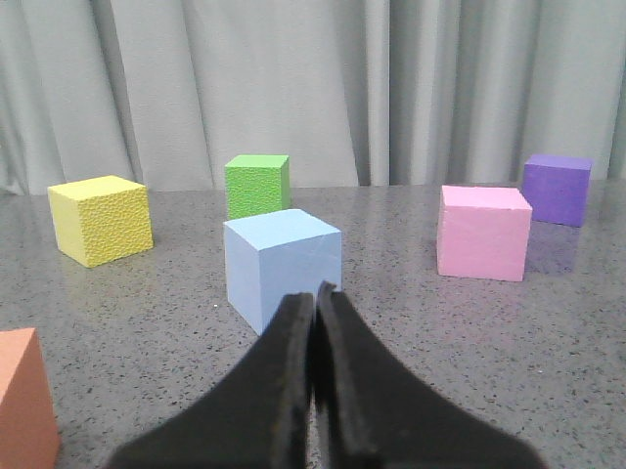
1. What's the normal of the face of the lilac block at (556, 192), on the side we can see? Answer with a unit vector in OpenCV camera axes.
[-0.54, 0.31, -0.78]
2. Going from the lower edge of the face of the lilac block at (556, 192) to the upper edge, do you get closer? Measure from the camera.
yes
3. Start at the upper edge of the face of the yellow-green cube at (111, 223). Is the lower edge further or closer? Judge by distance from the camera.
further
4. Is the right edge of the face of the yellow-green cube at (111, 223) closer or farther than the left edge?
farther
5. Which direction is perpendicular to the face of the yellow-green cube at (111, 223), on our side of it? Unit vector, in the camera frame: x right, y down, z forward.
[0.73, 0.23, -0.65]
